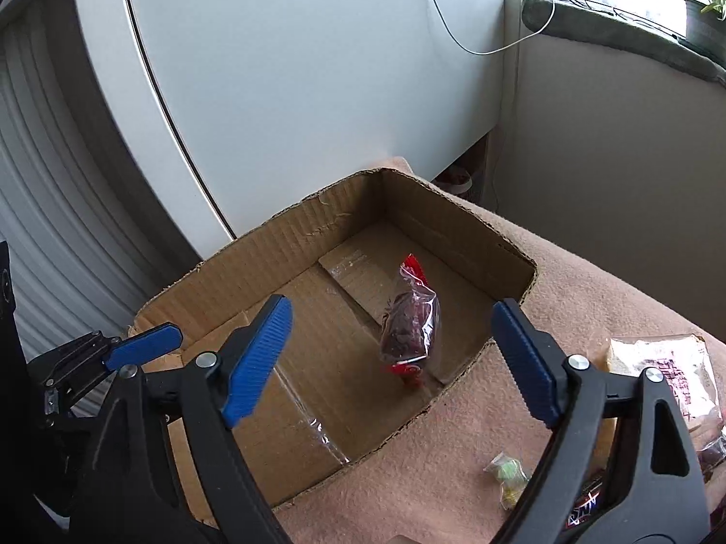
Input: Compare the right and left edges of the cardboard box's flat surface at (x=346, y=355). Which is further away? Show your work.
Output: Normal (right, down, forward): x=-0.15, y=-0.57, z=-0.81
Result: Left.
